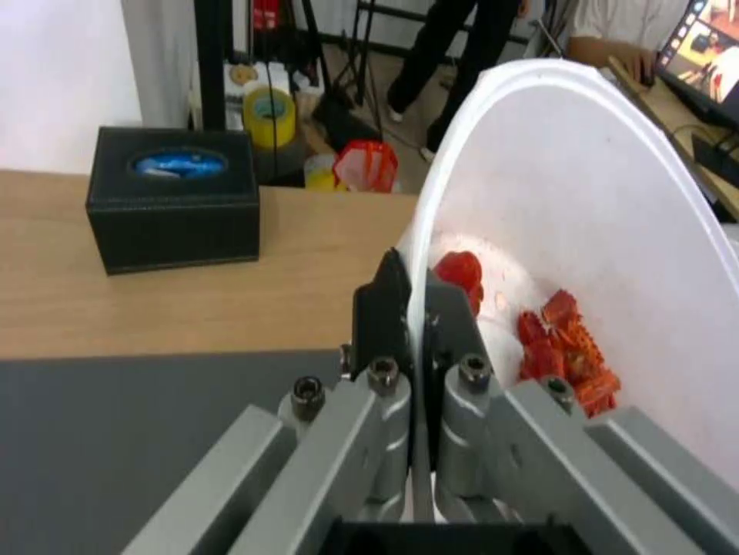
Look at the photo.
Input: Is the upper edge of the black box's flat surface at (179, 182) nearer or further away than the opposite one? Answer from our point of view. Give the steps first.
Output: Normal (right, down, forward): [0.24, -0.64, -0.73]
Result: further away
